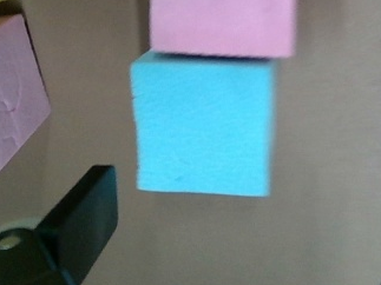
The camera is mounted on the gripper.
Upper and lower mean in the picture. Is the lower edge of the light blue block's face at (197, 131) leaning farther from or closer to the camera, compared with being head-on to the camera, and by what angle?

Farther by 24 degrees.

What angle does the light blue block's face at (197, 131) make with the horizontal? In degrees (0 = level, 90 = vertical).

2 degrees.

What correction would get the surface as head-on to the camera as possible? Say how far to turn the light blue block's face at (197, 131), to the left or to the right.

Turn it right by 15 degrees.

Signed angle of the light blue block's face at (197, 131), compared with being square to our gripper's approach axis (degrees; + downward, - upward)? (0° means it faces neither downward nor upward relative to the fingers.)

5

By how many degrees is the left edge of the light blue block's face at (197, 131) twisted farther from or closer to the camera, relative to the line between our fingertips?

Farther by 4 degrees.

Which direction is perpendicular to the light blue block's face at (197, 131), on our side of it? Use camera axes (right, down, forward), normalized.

x=-0.24, y=0.42, z=-0.87

